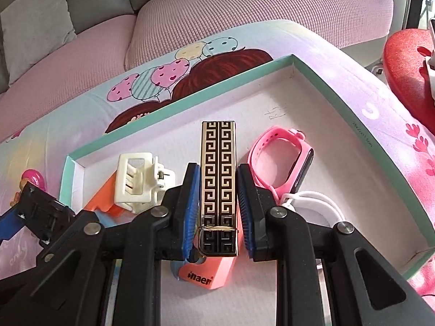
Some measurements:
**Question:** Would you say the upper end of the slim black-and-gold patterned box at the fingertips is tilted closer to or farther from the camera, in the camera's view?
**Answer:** farther

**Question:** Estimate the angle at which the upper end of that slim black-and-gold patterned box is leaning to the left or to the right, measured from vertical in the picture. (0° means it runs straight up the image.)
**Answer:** right by 2 degrees

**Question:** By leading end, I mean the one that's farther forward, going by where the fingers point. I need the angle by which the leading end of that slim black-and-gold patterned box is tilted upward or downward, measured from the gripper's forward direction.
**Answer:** up by 44 degrees

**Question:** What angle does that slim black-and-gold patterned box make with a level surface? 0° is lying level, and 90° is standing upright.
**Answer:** 12 degrees

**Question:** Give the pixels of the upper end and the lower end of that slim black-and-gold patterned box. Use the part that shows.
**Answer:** (220, 120) and (216, 259)

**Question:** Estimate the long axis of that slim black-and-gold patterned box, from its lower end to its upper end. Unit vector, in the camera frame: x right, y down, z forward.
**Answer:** x=0.03, y=-0.95, z=0.31

